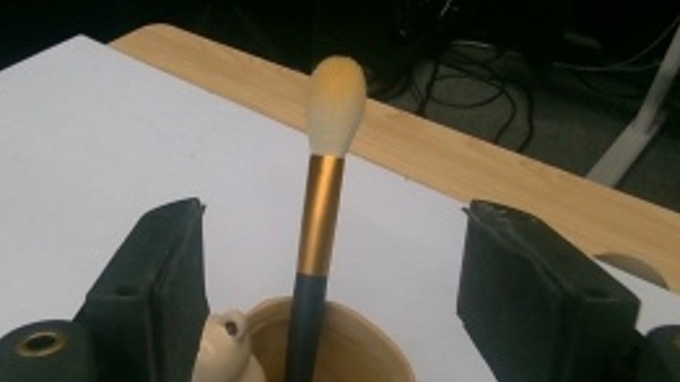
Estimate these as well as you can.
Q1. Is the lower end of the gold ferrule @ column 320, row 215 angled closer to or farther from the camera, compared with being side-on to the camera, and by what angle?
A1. farther by 4°

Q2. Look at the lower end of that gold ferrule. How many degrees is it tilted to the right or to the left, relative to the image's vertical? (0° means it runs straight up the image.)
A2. left by 7°

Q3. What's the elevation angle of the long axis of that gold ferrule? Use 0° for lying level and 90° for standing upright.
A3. 50°

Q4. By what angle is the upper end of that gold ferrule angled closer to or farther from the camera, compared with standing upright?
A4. farther by 39°

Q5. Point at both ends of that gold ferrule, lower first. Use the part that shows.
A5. column 313, row 275 and column 326, row 155

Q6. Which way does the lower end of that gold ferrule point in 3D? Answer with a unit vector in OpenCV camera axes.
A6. x=-0.12, y=0.99, z=0.02

